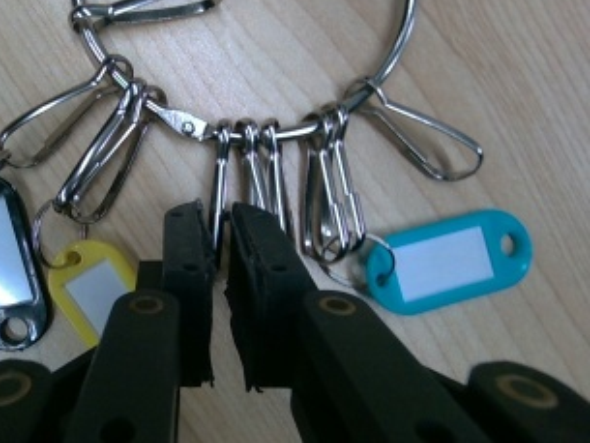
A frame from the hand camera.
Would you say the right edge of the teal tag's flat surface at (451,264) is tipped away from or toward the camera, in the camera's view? Away.
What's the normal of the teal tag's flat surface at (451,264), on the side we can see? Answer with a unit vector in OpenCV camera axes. [0.37, -0.01, -0.93]
